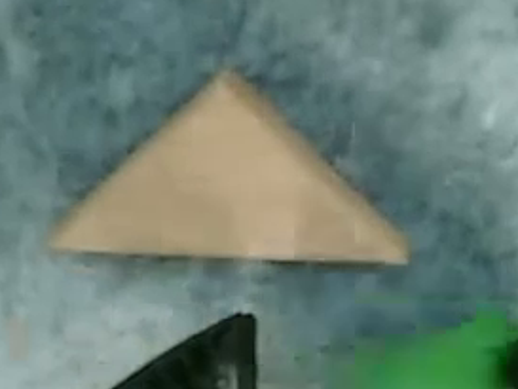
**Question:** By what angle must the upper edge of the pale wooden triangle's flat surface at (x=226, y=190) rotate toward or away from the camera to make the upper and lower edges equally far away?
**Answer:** turn it 26 degrees away from the camera

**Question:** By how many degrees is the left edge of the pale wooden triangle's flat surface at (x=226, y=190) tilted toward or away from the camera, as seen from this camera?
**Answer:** 7 degrees away

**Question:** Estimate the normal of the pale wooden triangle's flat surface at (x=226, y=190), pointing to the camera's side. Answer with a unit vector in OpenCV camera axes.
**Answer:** (-0.07, 0.44, -0.90)

